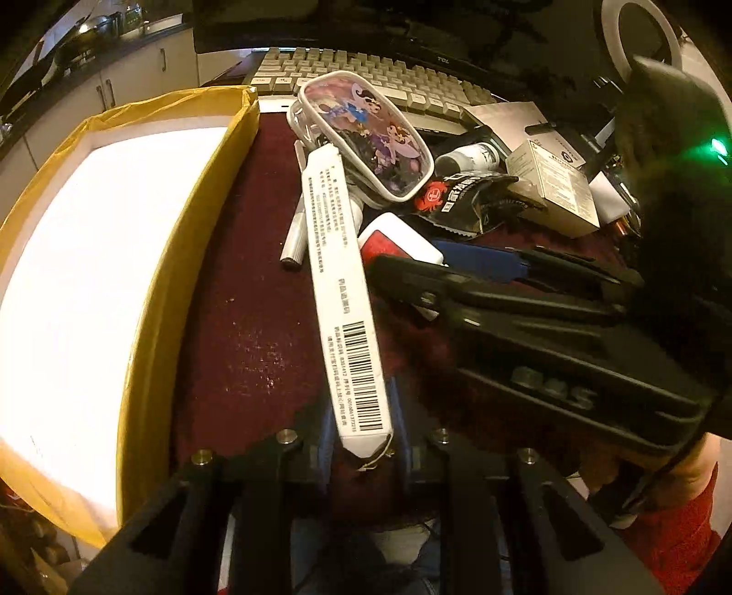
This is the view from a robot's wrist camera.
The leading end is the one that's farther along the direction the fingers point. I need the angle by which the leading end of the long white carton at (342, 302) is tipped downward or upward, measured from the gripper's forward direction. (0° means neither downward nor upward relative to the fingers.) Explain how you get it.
Ends: upper (320, 145); lower (369, 458)
Axis, lower to upper (right, down, forward): x=-0.17, y=-0.96, z=0.23
Fingers: x=-0.01, y=-0.23, z=0.97
Result: 63 deg upward
